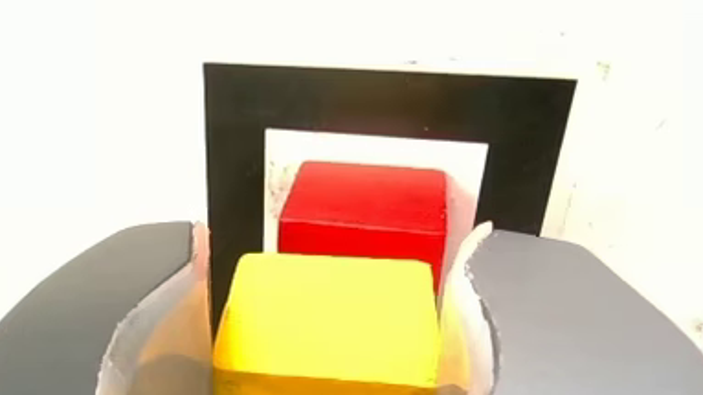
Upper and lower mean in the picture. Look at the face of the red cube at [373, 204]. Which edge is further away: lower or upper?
the upper edge
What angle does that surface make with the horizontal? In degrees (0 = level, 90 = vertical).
90°
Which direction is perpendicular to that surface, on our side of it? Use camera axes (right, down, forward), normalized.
x=0.06, y=-0.91, z=-0.42
